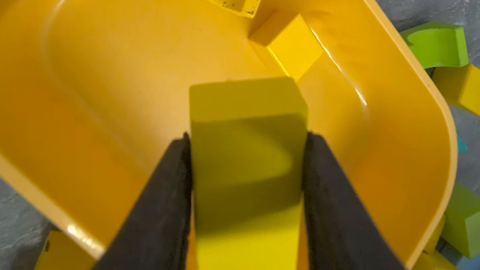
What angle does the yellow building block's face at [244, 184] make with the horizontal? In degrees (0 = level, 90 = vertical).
19°
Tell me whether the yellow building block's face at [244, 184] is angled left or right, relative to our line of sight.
right
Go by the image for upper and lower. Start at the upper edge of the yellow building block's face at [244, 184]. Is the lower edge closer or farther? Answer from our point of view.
farther
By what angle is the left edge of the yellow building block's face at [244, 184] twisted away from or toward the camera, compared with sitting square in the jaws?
toward by 7°
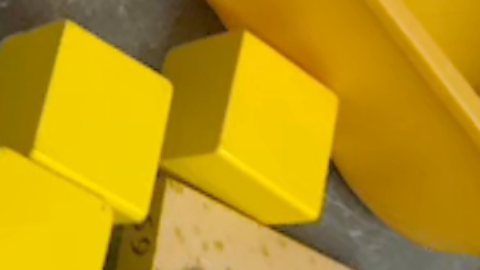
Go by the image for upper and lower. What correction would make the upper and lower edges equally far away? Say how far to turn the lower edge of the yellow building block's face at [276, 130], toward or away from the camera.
turn it away from the camera by 6°
